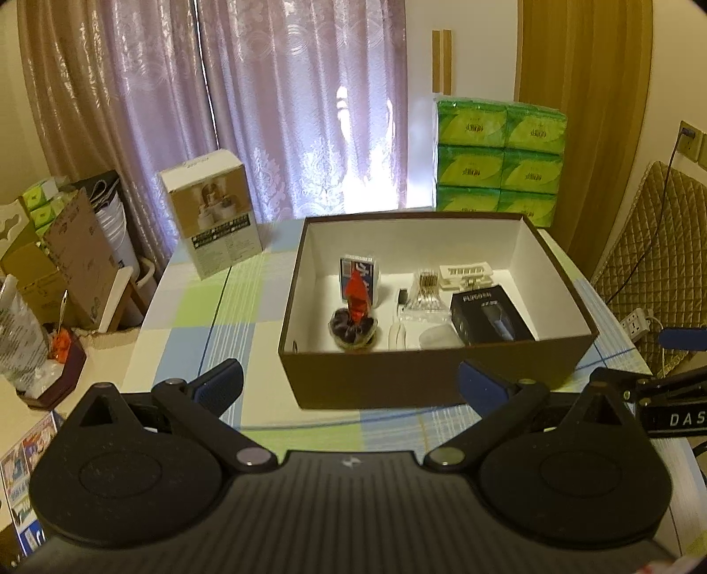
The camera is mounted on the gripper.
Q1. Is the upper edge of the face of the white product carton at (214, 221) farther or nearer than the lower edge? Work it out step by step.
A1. Normal (right, down, forward): [0.60, 0.53, -0.59]
Result: nearer

